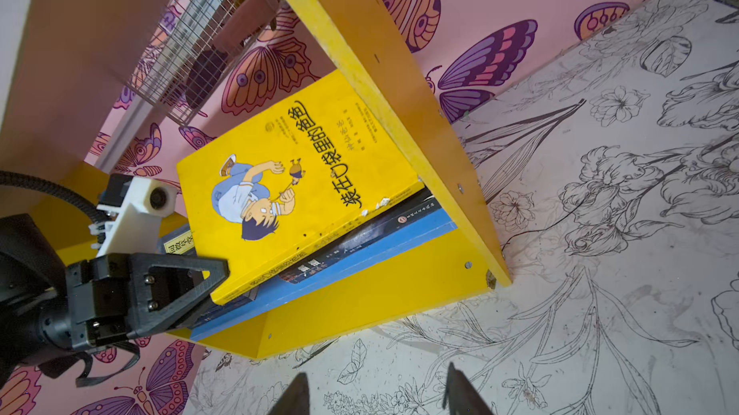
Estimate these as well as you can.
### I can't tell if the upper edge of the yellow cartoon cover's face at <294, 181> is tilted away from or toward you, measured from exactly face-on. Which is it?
Away from me

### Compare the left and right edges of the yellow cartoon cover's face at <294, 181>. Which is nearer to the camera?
The right edge

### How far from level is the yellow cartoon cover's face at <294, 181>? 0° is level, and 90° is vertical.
33 degrees

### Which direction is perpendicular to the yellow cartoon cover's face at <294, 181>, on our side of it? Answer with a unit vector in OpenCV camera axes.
x=-0.24, y=-0.33, z=-0.91

